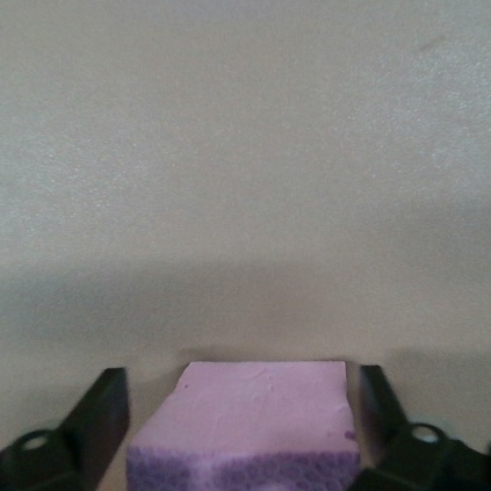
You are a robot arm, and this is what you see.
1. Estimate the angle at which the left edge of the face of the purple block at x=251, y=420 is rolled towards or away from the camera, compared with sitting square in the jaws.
Away by 1 degree.
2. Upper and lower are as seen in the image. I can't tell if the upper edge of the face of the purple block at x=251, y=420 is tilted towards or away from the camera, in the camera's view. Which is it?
Away.
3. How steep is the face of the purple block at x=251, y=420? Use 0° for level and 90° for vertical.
86 degrees.
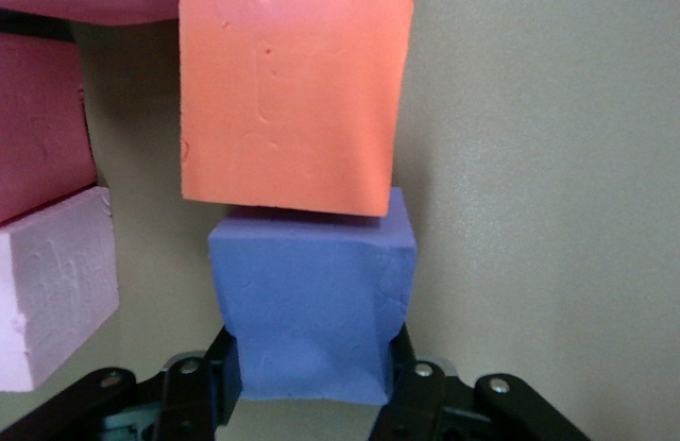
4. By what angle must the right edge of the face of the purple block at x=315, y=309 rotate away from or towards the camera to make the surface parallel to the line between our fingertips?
Turn it away from the camera by 2 degrees.
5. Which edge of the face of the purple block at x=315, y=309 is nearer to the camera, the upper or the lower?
Upper.
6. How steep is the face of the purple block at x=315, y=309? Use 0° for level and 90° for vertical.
5 degrees.
